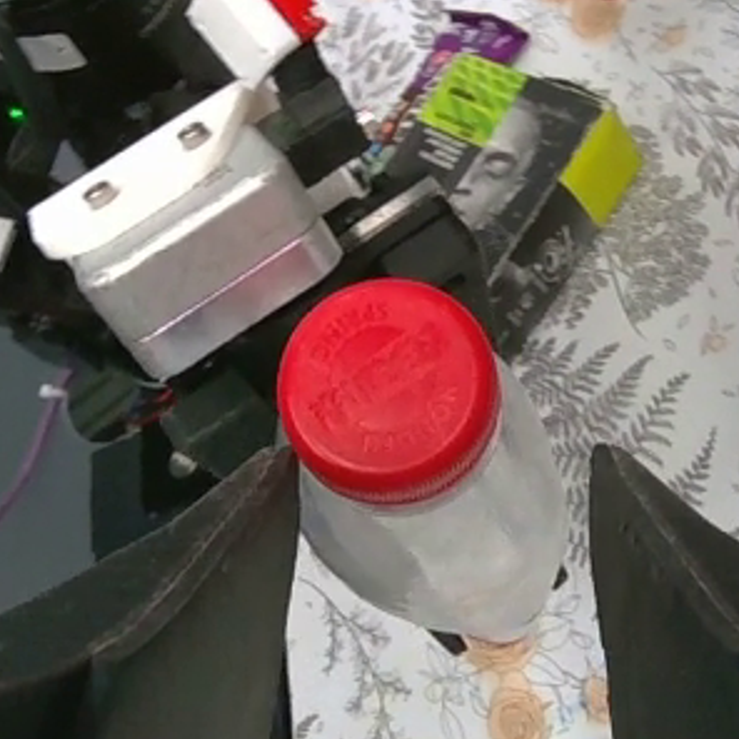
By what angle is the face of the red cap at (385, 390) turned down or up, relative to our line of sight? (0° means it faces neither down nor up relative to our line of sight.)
25° up

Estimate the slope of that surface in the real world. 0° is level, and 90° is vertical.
18°

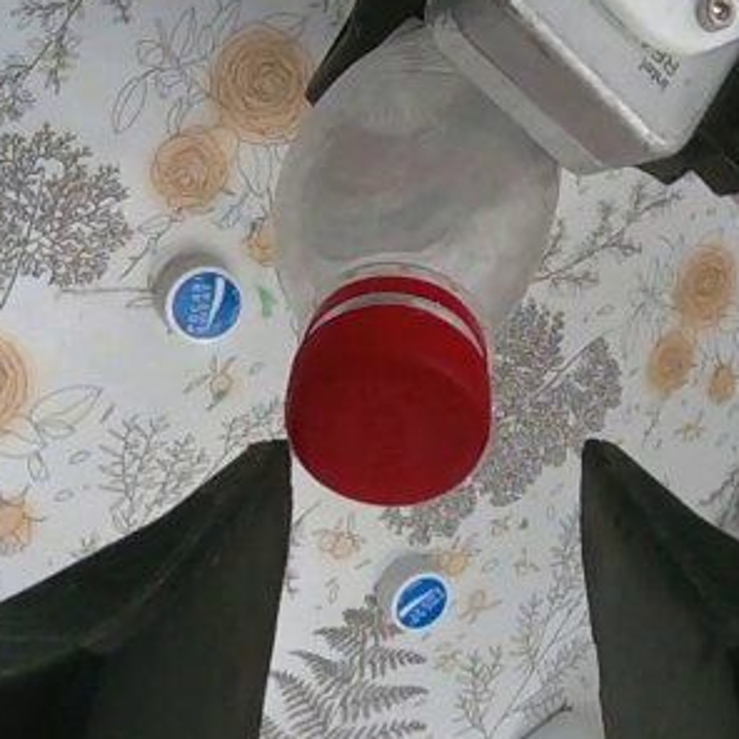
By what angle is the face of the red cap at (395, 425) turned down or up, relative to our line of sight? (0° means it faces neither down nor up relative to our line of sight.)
30° down

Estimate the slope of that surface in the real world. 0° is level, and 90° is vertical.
23°

